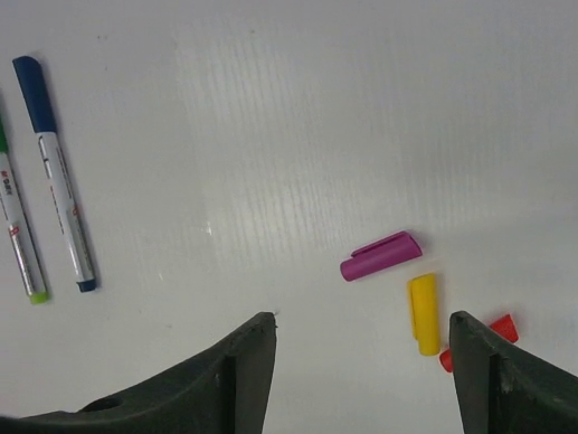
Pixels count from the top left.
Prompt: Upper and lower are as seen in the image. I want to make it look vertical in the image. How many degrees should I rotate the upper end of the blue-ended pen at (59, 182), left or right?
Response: Turn it 15 deg right.

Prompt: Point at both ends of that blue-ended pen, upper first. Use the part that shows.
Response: (24, 56) and (89, 291)

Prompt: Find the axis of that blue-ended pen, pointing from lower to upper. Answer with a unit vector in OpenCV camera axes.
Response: (-0.16, -0.99, -0.05)

